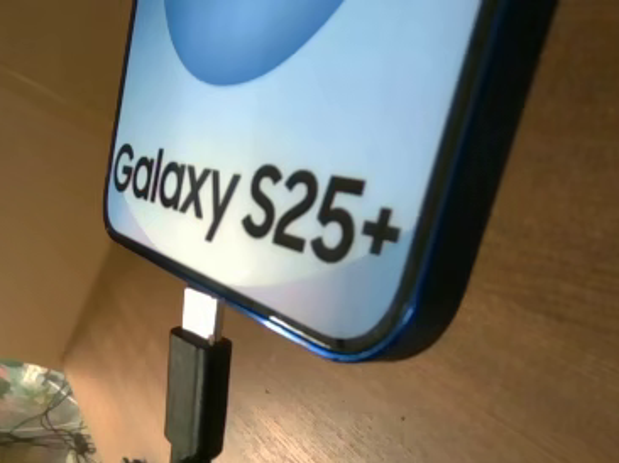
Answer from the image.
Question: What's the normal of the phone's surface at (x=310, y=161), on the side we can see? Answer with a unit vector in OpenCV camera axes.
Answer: x=-0.67, y=-0.16, z=-0.73

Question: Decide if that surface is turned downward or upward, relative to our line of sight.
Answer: up

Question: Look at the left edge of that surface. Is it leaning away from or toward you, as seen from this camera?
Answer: away

